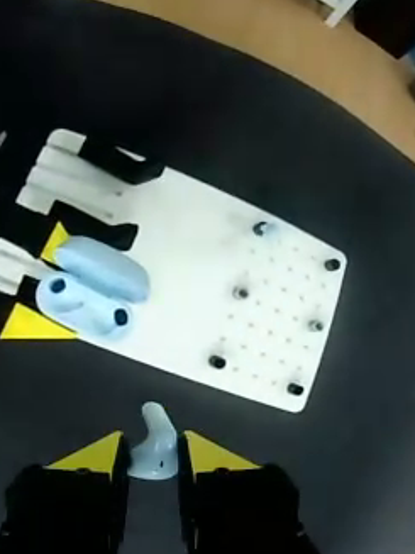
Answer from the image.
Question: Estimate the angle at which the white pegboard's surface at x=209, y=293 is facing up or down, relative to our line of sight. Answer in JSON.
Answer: {"direction": "up", "degrees": 4}

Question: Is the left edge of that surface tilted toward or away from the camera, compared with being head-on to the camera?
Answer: Toward

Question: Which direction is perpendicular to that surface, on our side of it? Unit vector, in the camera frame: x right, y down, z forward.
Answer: [0.29, -0.11, -0.95]

